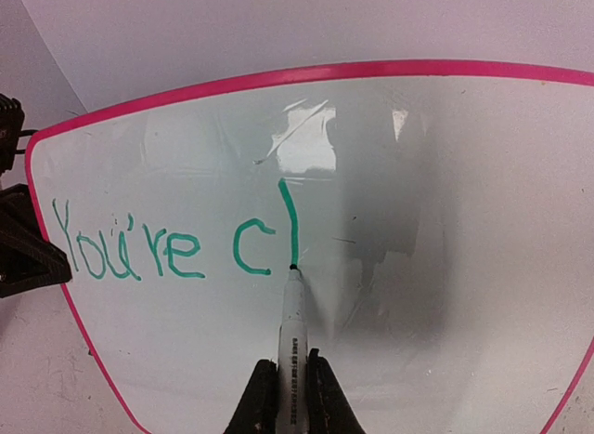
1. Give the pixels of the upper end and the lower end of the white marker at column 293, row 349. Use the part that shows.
column 293, row 265 and column 292, row 433
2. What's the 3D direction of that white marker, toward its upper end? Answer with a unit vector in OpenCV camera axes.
[-0.01, -0.33, 0.94]
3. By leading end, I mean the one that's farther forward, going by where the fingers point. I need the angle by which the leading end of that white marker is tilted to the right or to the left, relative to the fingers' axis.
Right by 1 deg
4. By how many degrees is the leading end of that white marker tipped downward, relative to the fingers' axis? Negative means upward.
8
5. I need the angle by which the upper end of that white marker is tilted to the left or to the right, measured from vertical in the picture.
0 deg
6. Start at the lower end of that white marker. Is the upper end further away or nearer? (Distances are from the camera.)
Further away
